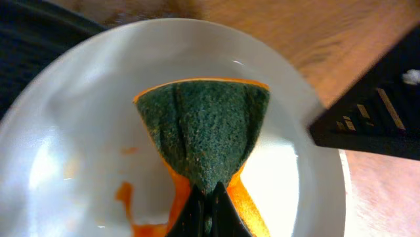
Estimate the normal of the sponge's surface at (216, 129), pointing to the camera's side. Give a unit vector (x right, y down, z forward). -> x=0.12, y=-0.27, z=-0.96
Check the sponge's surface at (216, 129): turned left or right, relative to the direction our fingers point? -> Right
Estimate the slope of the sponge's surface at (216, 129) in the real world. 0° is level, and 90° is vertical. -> 16 deg
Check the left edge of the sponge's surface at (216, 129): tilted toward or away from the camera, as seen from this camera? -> Toward the camera
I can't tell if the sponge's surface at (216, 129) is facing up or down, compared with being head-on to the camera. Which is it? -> Up
